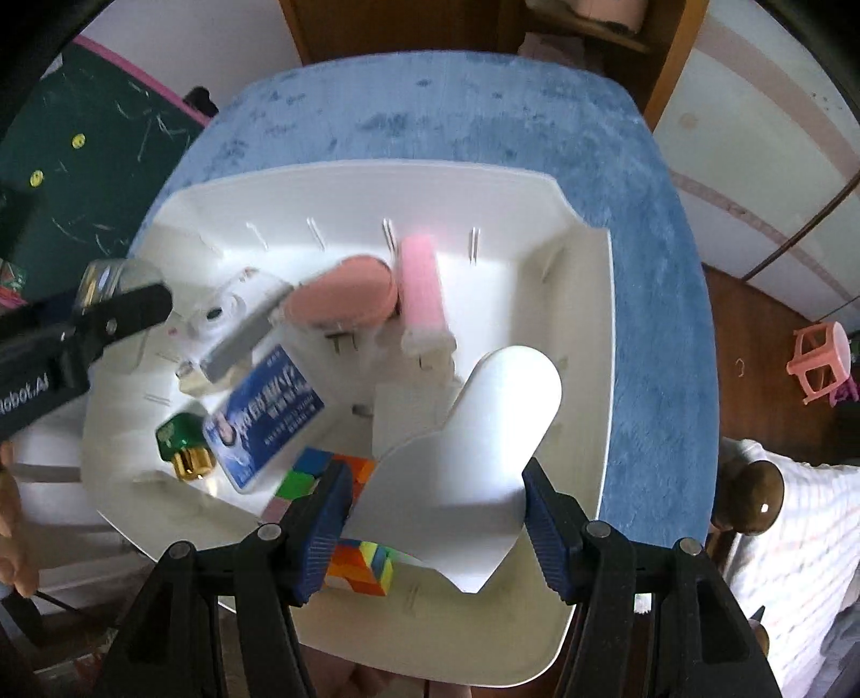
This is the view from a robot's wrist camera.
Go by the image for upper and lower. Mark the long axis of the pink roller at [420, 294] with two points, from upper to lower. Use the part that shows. [412, 234] and [428, 354]
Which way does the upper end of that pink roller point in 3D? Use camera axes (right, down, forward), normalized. [-0.11, -0.76, 0.64]
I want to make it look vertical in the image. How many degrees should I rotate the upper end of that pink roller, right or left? Turn it right by 8°
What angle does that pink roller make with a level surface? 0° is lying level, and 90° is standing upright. 21°
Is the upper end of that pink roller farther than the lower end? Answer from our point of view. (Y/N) Y
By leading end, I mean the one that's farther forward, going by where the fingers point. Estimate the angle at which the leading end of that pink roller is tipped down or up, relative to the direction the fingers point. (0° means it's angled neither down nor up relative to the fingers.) Up by 41°
